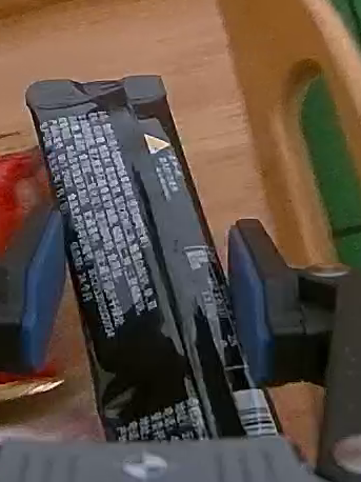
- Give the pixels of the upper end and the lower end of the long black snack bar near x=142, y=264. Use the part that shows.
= x=97, y=66 and x=189, y=460
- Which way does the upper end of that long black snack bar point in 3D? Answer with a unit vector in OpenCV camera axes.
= [-0.23, -0.83, 0.50]
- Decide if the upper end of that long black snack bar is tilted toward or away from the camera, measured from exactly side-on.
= Away.
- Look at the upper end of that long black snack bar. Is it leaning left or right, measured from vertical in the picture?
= Left.
